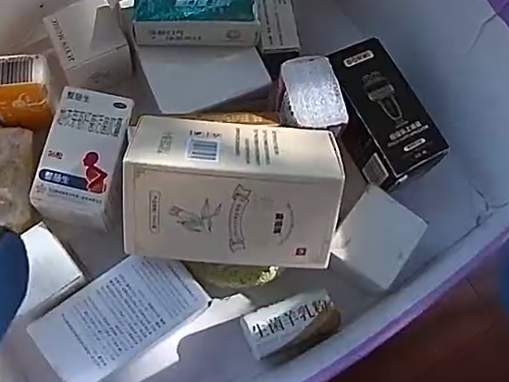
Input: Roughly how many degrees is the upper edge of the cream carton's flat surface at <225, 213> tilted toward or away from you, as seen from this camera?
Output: 32 deg toward
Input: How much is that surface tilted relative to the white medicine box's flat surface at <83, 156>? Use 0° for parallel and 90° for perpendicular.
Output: 48 deg
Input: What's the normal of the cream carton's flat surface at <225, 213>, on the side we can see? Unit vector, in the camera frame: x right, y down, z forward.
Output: [0.03, 0.50, -0.87]
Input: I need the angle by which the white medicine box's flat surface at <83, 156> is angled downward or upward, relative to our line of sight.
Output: 22 deg up
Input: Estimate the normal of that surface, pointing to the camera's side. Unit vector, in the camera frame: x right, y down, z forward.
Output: [0.09, -0.31, -0.94]
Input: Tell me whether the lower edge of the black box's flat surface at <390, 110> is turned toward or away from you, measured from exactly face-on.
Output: toward
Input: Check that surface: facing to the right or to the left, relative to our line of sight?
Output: right
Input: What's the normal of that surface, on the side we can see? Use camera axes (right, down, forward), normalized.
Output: [0.10, -0.32, -0.94]
